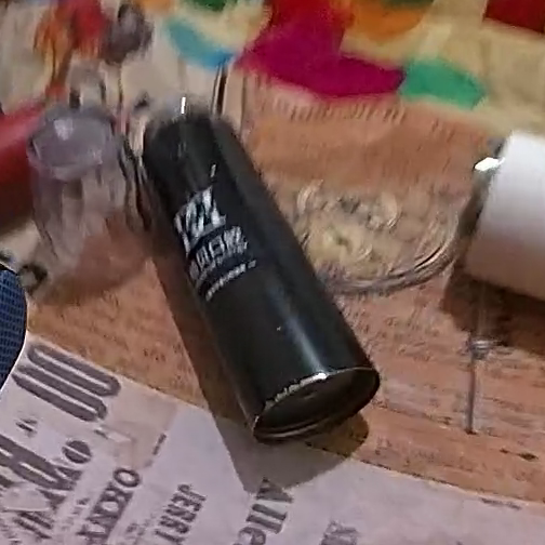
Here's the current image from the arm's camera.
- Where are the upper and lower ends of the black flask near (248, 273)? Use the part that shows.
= (174, 113) and (327, 430)
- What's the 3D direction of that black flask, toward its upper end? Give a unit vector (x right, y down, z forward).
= [-0.38, -0.75, 0.55]
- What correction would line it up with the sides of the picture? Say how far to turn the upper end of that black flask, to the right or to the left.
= turn it right by 26 deg
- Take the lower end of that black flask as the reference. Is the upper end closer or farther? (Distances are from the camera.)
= farther
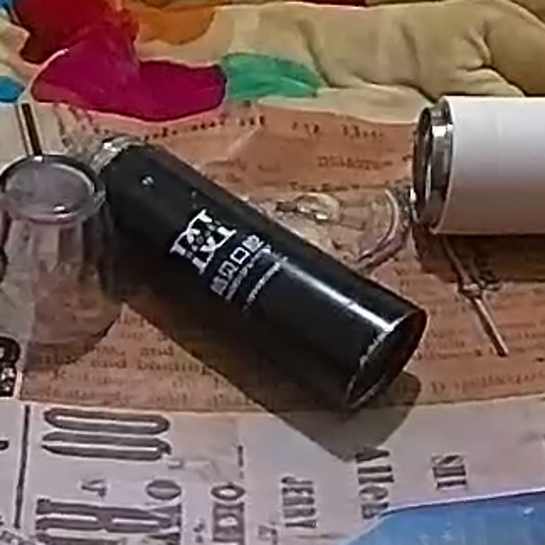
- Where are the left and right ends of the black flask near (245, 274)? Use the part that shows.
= (103, 157) and (392, 383)
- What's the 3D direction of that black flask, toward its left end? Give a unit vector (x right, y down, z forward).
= [-0.71, -0.58, 0.40]
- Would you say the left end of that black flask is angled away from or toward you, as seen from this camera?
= away
